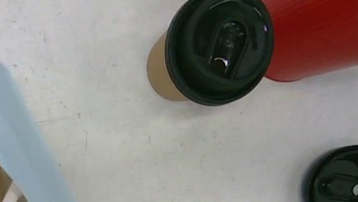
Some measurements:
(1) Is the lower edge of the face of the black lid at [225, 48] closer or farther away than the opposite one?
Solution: Closer.
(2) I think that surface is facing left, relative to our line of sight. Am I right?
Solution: No.
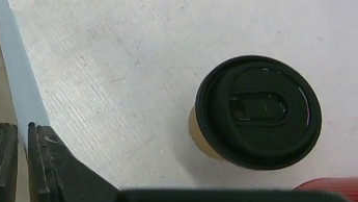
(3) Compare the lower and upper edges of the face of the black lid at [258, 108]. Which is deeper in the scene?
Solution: The upper edge.
